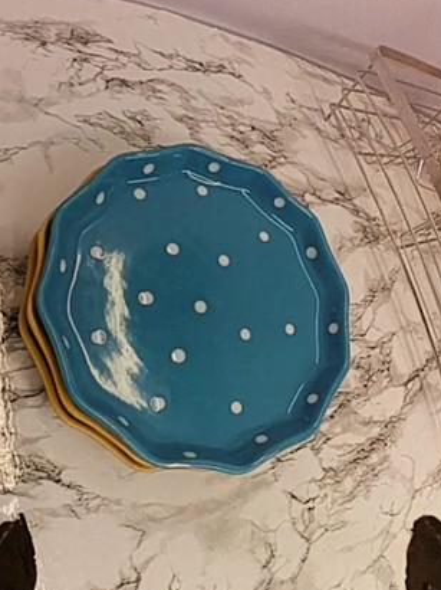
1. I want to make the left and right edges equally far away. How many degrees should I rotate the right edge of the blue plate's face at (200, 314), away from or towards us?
turn it towards us by 25 deg
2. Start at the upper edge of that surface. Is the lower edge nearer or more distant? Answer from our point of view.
nearer
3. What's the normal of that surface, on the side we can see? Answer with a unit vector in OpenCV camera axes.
(0.44, -0.28, -0.85)
